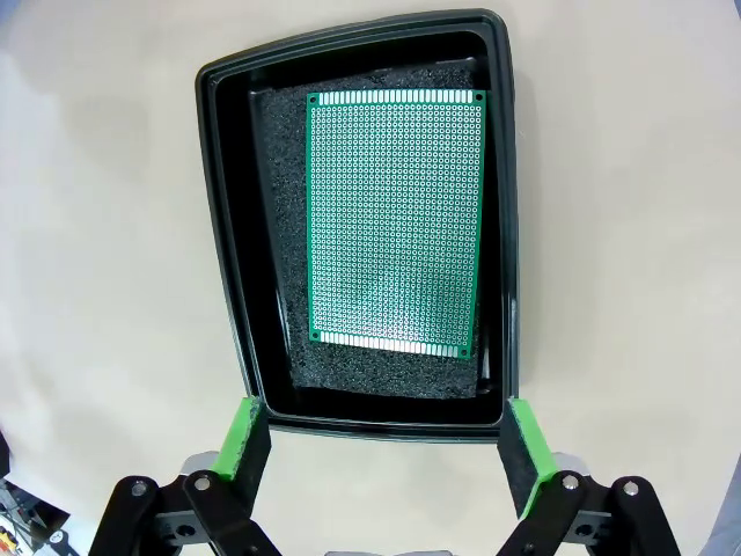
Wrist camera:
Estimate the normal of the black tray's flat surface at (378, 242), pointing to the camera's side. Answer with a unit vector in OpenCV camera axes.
x=-0.26, y=0.25, z=-0.93
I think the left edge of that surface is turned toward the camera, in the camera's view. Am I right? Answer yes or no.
No.
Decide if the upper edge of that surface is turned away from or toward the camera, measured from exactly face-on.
Toward.
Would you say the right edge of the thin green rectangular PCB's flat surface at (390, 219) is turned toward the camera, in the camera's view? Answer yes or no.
Yes.
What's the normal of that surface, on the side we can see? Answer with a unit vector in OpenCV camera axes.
x=-0.25, y=0.25, z=-0.93
